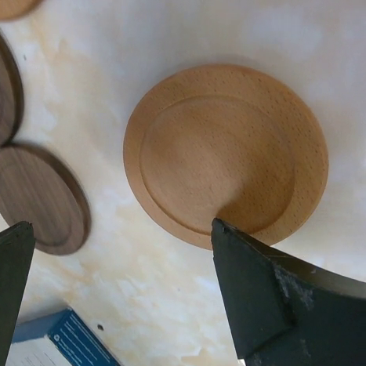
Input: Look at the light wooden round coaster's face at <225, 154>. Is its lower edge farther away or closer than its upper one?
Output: farther away
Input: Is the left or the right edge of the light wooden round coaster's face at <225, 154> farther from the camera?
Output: left
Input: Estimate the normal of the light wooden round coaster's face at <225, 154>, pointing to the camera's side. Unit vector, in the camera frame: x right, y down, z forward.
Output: (-0.38, 0.45, -0.81)
